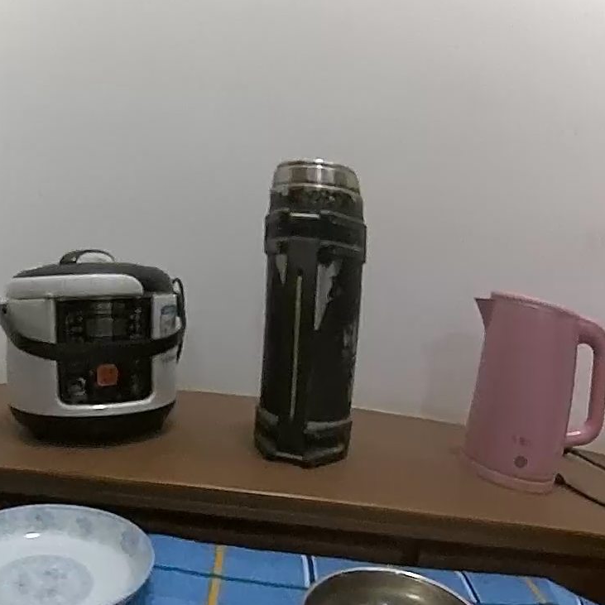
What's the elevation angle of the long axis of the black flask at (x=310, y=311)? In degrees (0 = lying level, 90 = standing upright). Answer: 88 degrees.
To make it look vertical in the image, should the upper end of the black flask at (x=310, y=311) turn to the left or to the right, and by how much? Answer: Turn it 3 degrees to the left.
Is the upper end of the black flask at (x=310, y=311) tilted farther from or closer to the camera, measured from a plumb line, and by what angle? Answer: 1 degree farther from the camera.
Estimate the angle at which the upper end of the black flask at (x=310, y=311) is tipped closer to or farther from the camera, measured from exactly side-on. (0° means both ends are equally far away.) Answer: 2 degrees closer to the camera.
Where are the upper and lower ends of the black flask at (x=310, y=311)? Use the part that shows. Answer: (x=313, y=160) and (x=296, y=464)
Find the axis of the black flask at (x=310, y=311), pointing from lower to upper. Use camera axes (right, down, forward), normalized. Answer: x=0.08, y=-1.00, z=-0.01
